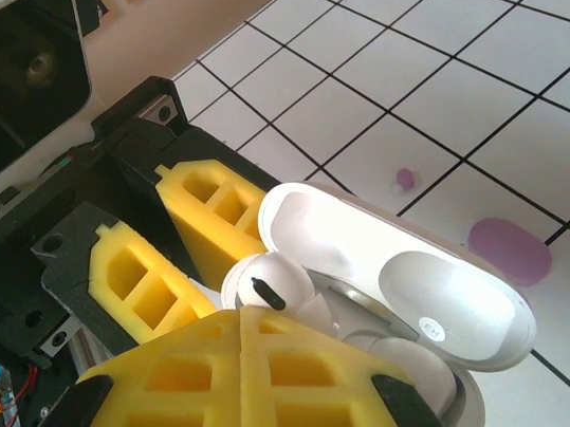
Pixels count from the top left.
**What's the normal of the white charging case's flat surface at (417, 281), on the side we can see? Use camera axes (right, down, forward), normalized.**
x=-0.48, y=0.28, z=-0.83

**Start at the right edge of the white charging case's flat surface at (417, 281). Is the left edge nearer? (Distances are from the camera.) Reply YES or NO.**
NO

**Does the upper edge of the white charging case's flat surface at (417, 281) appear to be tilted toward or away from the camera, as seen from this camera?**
Toward the camera.

